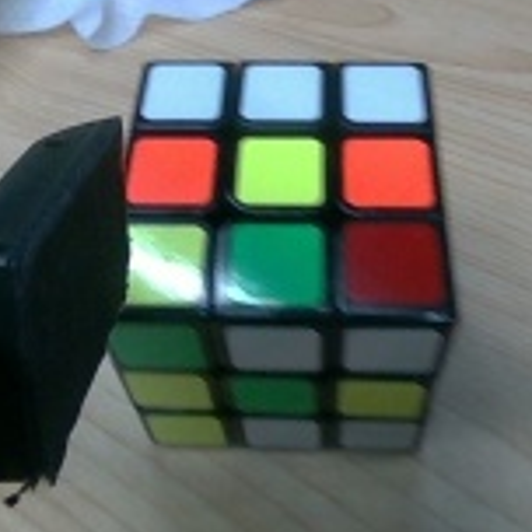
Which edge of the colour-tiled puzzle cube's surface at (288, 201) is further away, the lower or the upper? upper
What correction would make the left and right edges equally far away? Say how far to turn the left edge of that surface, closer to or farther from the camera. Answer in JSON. {"turn": "closer", "degrees": 3}
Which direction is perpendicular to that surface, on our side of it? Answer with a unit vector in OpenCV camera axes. (-0.06, -0.50, -0.86)
